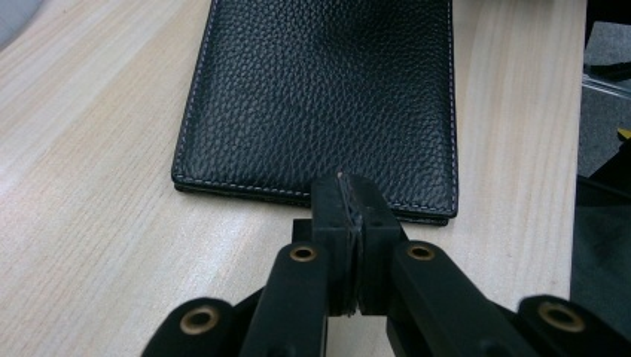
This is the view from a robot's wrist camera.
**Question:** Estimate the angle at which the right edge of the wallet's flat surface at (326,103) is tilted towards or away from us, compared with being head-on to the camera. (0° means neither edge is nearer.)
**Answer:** away from us by 6°

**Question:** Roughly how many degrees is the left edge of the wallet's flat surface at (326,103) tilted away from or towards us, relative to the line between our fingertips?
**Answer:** towards us by 3°

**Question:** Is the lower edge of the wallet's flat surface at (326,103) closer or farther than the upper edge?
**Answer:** closer

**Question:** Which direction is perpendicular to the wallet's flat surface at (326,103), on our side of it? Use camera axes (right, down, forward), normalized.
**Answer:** [0.06, -0.36, -0.93]

